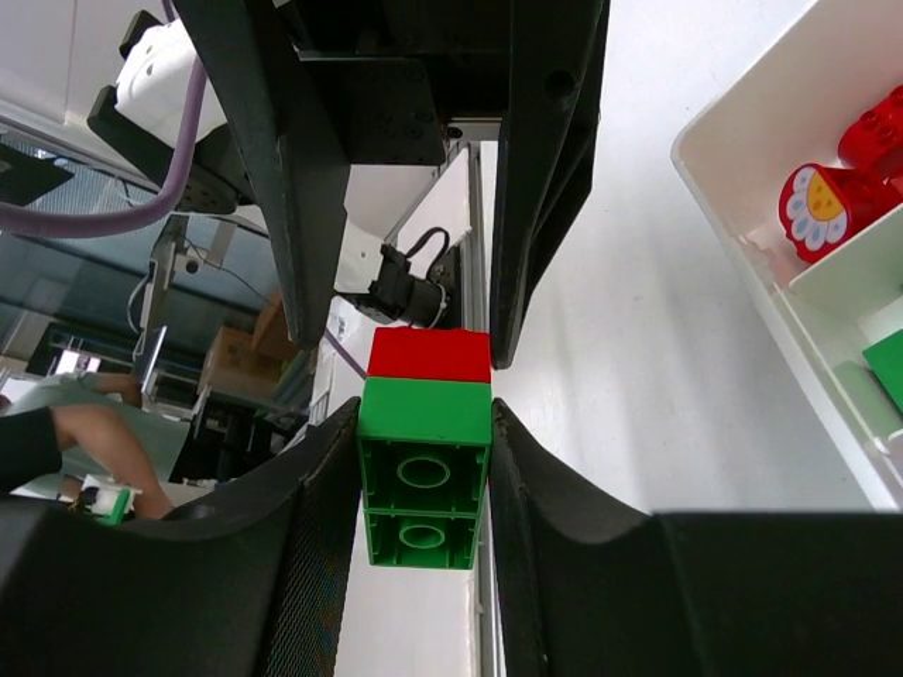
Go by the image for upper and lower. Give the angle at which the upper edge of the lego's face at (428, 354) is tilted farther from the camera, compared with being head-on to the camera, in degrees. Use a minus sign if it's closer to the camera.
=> 45
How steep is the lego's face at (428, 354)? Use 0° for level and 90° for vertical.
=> 61 degrees
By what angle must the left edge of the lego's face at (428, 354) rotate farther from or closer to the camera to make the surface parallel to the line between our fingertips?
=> turn it 3 degrees farther from the camera
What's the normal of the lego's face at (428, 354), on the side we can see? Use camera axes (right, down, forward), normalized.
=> [0.05, -0.73, -0.68]
